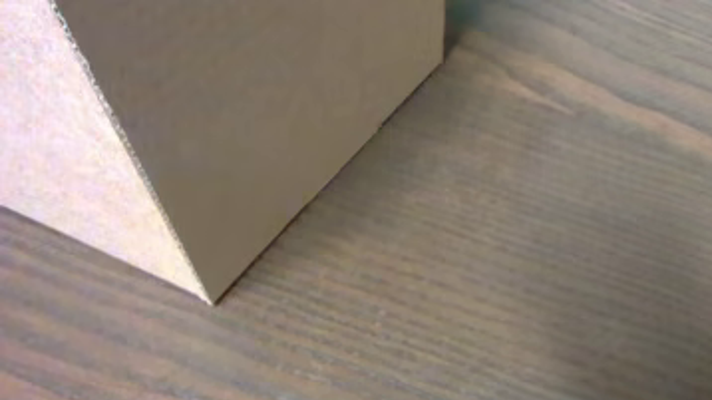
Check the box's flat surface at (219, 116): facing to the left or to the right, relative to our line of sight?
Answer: Right.
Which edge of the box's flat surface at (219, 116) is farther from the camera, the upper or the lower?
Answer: Lower.
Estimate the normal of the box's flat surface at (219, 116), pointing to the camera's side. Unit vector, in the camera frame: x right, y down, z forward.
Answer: (0.83, 0.39, -0.40)
